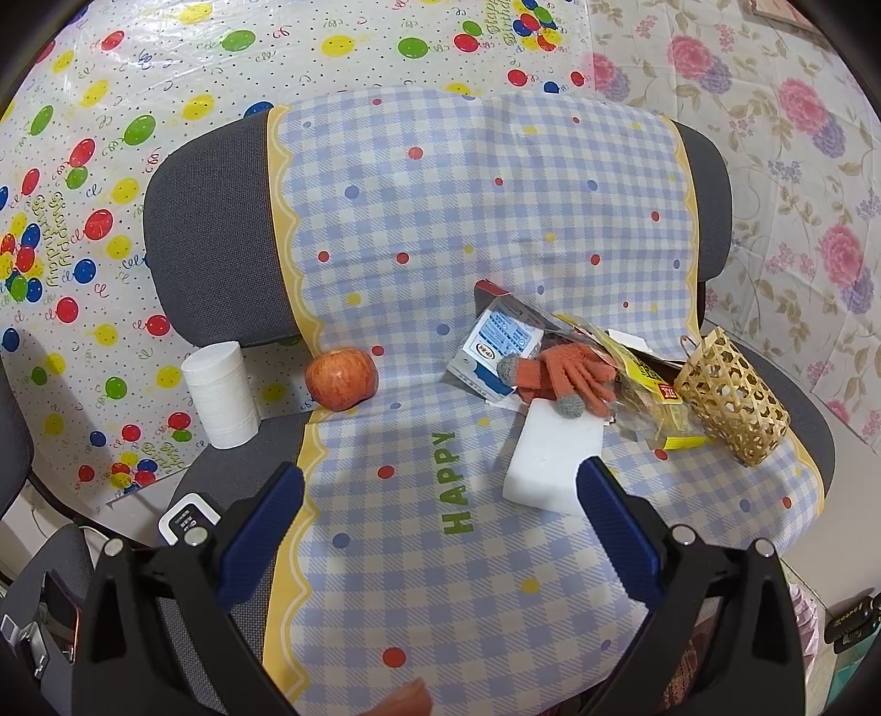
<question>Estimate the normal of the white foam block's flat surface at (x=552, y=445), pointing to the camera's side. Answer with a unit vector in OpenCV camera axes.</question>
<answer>(-0.01, -0.82, -0.57)</answer>
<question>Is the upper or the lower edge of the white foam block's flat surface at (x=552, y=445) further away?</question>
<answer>Upper.</answer>
